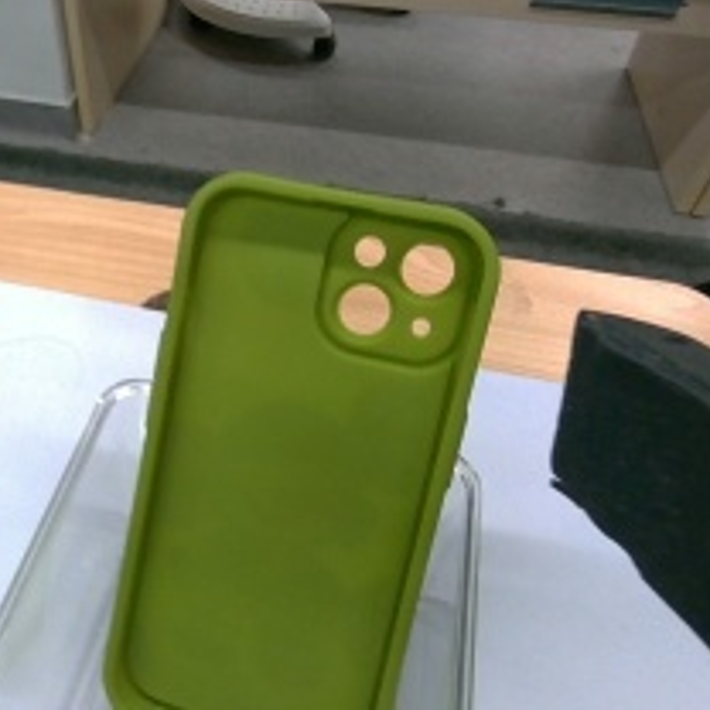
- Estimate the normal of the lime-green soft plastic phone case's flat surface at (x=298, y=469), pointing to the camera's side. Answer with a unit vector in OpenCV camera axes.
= [0.02, 0.14, -0.99]
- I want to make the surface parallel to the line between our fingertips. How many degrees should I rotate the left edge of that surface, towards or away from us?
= turn it 12° towards us
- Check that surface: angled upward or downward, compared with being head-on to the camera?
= down
